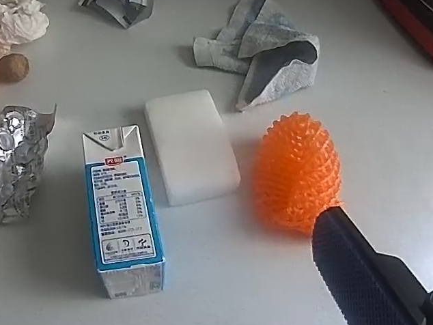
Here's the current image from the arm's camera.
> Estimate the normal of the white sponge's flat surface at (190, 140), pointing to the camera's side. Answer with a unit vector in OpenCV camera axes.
x=0.14, y=-0.54, z=-0.83
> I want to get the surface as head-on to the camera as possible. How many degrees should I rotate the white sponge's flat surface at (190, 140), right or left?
turn it 7 deg left
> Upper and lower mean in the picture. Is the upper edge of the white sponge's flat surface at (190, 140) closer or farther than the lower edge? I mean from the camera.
farther
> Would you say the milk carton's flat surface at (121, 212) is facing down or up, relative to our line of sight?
up
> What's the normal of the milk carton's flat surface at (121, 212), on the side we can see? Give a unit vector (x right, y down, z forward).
x=0.11, y=-0.55, z=-0.83
